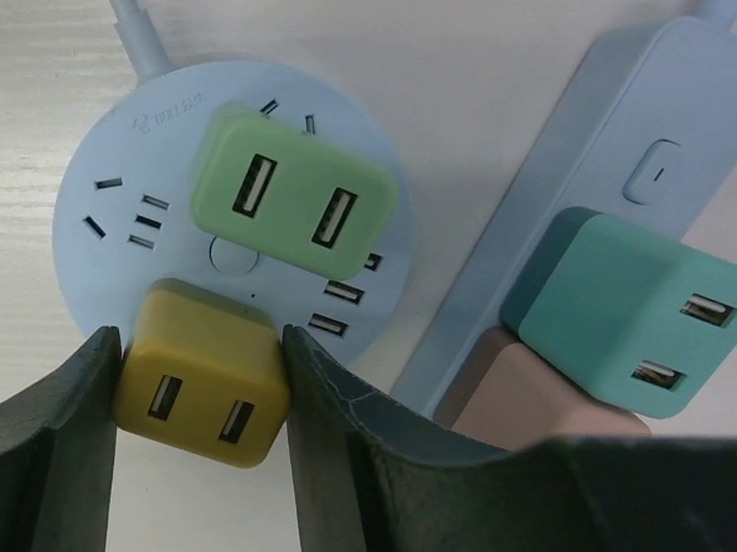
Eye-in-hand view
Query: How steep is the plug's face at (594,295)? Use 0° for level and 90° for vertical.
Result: 89°
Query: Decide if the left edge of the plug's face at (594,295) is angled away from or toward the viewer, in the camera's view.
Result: Away from the viewer
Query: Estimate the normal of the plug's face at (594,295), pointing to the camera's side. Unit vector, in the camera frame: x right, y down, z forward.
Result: x=-0.86, y=-0.31, z=-0.41
